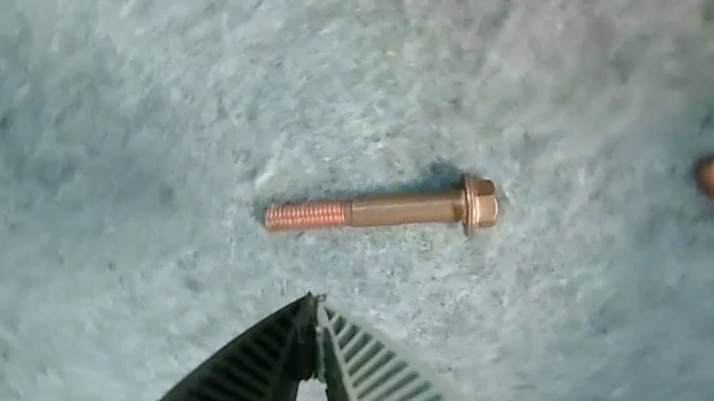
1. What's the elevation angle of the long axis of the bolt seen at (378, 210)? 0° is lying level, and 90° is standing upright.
2 degrees.
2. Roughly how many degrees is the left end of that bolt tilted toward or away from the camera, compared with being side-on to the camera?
Away by 3 degrees.
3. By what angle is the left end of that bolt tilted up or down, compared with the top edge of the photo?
Down by 4 degrees.
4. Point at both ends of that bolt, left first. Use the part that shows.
(262, 218) and (498, 201)
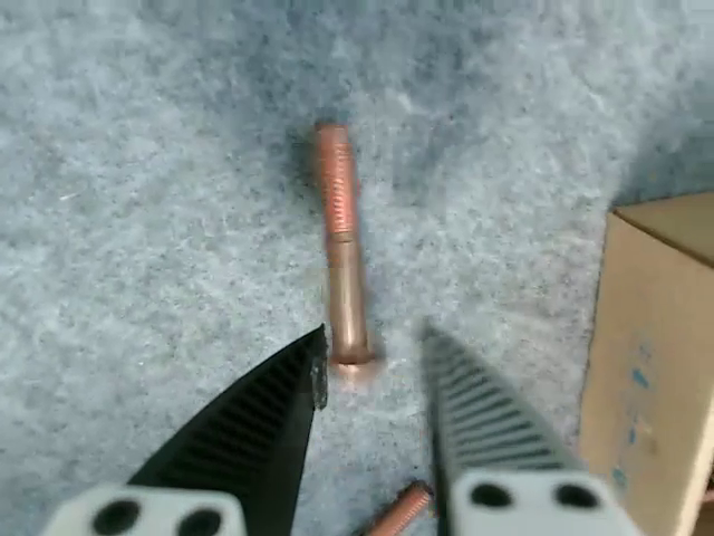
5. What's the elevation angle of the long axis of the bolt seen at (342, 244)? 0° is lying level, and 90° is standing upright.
2 degrees.
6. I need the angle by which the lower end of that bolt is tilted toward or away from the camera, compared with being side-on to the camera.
Away by 25 degrees.
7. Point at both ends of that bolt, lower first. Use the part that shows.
(352, 365) and (331, 121)
